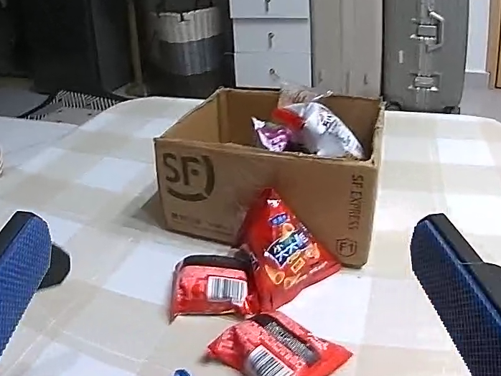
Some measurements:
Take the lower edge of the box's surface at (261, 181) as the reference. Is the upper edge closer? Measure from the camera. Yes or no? Yes.
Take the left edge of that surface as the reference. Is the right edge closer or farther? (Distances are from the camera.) Closer.
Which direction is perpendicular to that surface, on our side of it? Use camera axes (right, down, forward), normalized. (-0.37, 0.48, -0.80)
